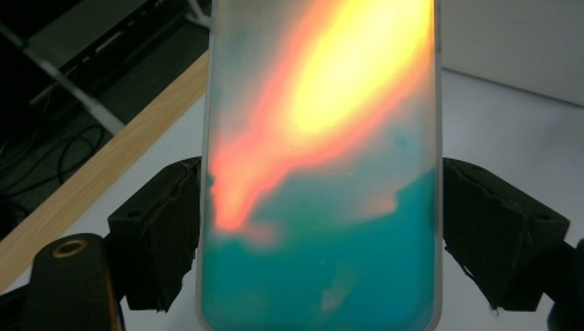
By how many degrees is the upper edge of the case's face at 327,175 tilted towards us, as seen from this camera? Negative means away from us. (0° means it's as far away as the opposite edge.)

0

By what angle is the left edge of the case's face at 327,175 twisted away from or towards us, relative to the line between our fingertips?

3° away

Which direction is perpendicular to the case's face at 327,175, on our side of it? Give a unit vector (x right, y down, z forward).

[-0.06, -0.03, -1.00]

